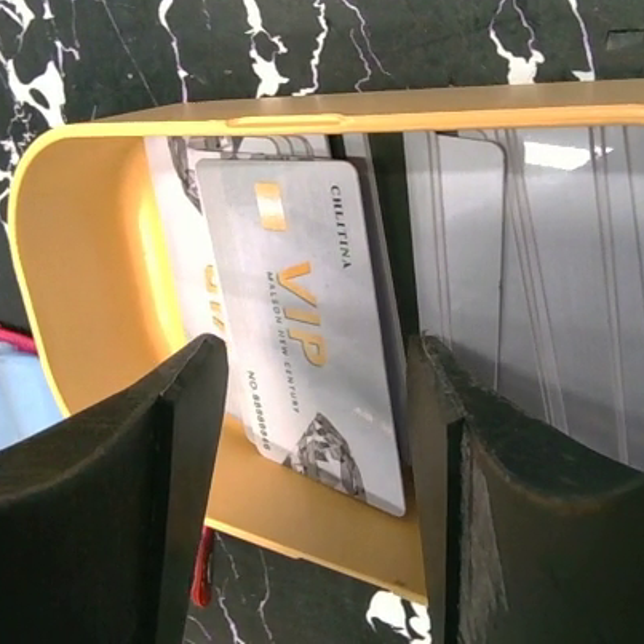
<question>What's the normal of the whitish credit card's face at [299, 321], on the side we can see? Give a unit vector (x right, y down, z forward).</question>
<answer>x=-0.58, y=0.38, z=-0.73</answer>
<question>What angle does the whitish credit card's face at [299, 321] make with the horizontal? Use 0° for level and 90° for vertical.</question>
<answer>2°</answer>
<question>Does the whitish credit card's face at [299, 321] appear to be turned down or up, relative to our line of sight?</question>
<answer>down</answer>
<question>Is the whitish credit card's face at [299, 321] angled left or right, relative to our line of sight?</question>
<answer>left</answer>
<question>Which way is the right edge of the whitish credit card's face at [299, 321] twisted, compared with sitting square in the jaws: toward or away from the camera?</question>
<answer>toward</answer>
